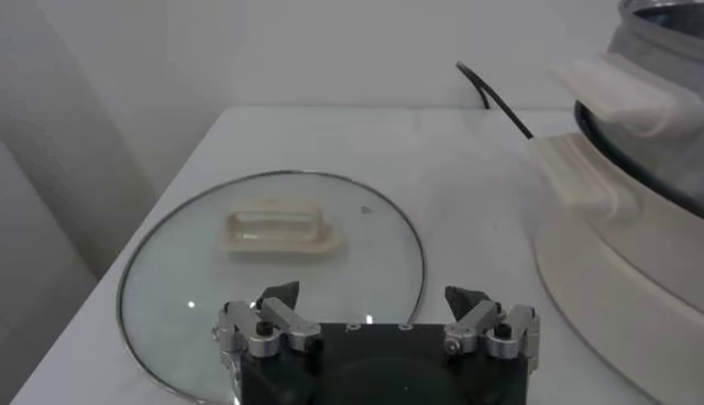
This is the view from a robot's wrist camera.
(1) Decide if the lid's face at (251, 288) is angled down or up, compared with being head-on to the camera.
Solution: up
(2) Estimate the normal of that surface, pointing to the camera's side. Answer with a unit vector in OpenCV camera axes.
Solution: x=0.02, y=-0.77, z=-0.64
